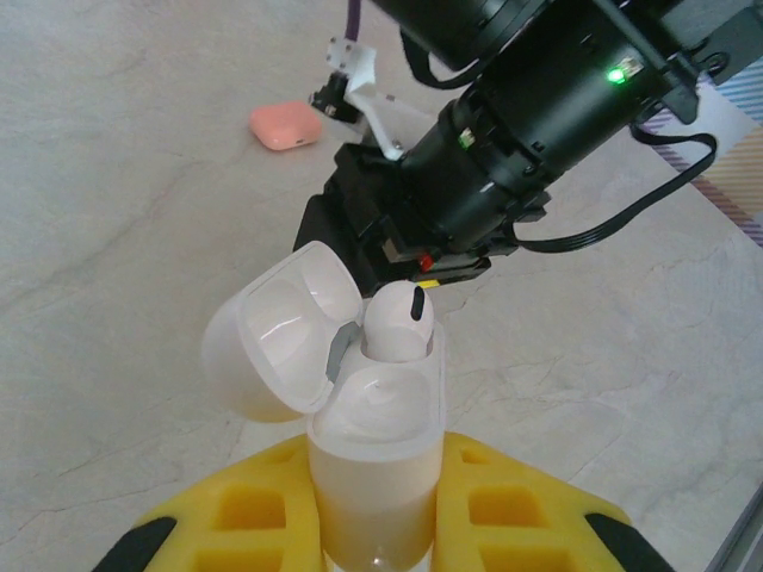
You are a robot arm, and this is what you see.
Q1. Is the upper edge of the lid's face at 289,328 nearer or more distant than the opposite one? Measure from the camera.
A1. More distant.

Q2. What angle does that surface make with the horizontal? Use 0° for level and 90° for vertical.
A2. 18 degrees.

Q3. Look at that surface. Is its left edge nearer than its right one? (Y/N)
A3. Y

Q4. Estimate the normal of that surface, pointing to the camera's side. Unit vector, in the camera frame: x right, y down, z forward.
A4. x=0.58, y=-0.52, z=-0.63

